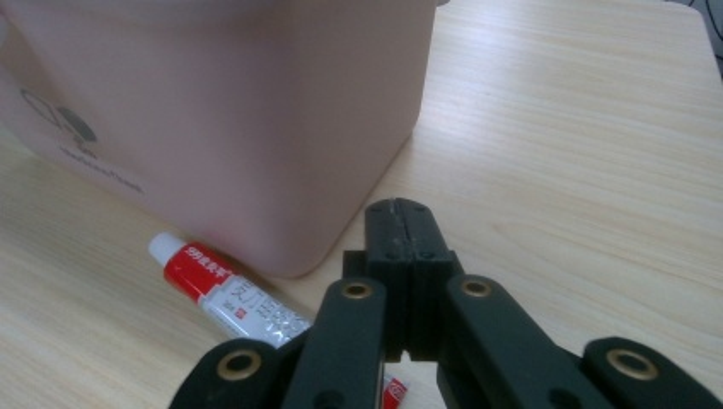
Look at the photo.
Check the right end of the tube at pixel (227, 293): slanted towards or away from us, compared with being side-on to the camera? towards
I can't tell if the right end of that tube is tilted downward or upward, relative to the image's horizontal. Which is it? down
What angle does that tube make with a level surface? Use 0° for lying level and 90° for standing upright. 5 degrees
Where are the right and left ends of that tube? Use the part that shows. (296, 345) and (154, 239)
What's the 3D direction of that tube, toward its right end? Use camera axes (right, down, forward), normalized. (0.83, 0.47, -0.28)
